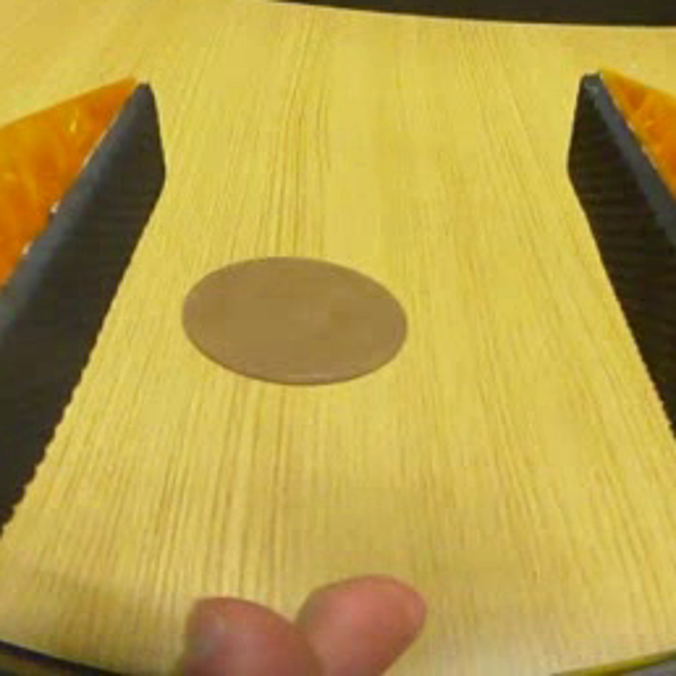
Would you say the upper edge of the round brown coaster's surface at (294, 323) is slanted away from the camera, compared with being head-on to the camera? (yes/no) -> yes
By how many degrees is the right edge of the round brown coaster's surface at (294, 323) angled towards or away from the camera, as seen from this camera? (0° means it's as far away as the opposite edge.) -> away from the camera by 7°
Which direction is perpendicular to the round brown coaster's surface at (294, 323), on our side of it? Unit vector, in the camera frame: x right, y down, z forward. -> [0.11, -0.64, -0.76]
